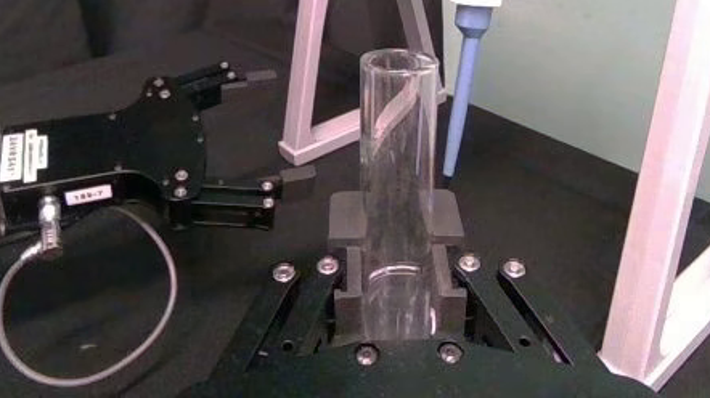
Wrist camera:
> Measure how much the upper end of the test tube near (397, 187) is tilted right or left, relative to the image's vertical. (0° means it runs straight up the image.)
1 deg right
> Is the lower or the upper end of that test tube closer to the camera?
the upper end
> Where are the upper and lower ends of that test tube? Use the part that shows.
(400, 50) and (394, 340)
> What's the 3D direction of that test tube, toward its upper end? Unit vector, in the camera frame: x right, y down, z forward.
(0.01, -0.89, -0.45)
